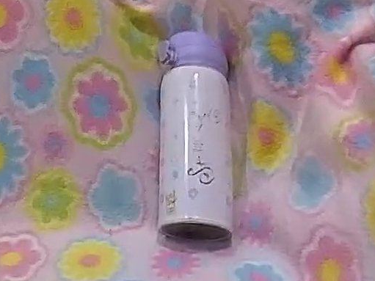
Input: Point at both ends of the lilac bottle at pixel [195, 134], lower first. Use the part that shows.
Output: [198, 240] and [187, 30]
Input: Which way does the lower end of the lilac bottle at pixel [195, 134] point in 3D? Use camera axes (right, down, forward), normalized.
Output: (0.02, 0.90, -0.43)
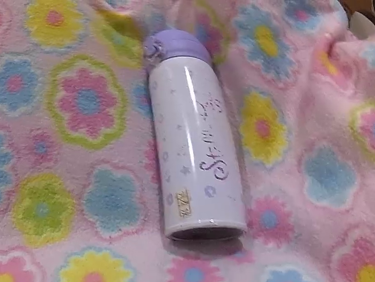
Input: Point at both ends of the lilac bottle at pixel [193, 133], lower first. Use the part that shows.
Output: [208, 240] and [166, 29]
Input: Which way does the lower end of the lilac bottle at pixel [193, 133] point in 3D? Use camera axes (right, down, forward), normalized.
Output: (0.13, 0.87, -0.48)
